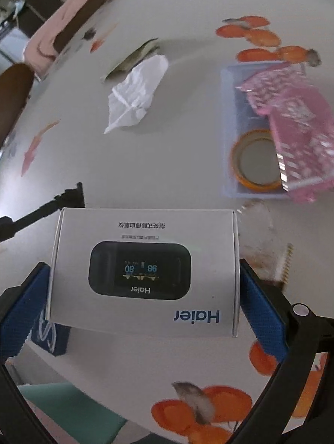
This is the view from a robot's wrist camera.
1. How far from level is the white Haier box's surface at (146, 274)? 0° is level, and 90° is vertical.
19°
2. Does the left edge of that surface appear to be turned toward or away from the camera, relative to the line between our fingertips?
Away
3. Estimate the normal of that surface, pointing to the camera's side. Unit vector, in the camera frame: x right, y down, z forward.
x=-0.04, y=-0.28, z=-0.96
